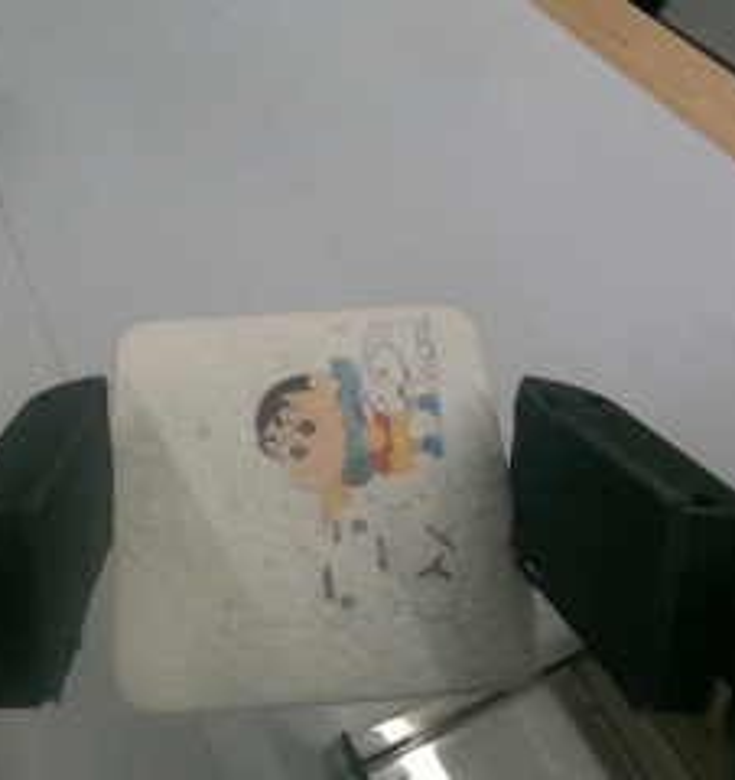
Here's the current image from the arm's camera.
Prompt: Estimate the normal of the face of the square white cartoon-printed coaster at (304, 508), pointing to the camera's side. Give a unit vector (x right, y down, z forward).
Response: (0.12, -0.37, -0.92)

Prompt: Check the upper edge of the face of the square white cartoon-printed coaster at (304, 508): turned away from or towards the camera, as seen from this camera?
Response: away

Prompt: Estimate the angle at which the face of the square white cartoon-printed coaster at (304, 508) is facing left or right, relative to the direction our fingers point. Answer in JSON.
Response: {"direction": "left", "degrees": 3}

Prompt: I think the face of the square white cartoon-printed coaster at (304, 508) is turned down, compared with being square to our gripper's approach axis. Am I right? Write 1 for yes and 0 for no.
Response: 0

